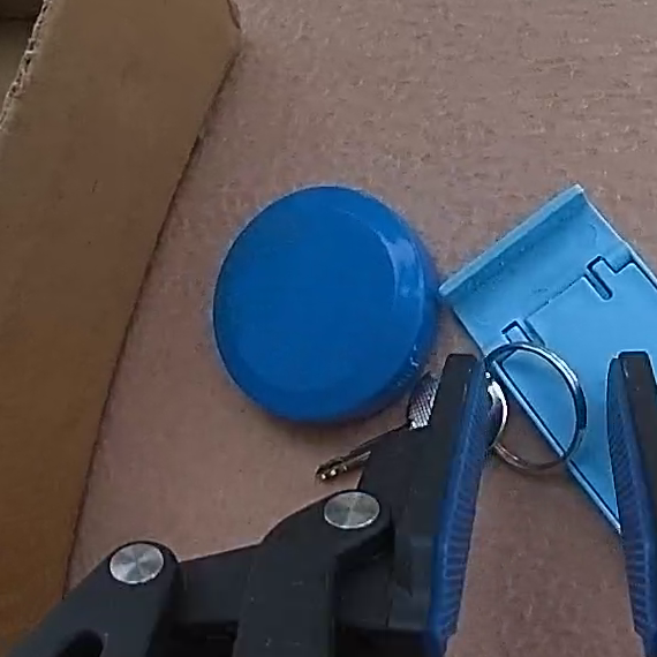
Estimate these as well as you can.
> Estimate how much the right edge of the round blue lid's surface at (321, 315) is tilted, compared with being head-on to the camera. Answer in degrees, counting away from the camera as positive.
-25
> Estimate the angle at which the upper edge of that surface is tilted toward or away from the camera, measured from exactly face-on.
Away by 13 degrees.
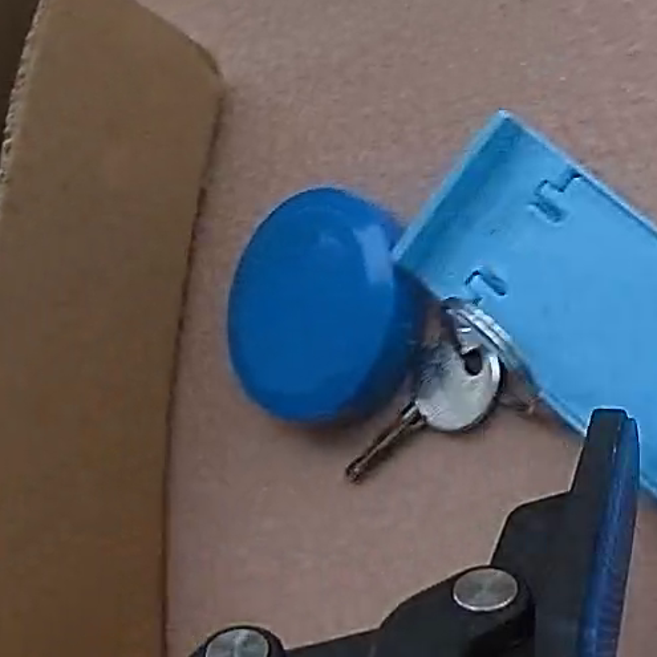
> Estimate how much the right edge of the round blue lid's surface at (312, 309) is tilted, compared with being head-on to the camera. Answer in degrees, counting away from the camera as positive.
-42
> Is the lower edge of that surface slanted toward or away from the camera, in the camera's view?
Toward.
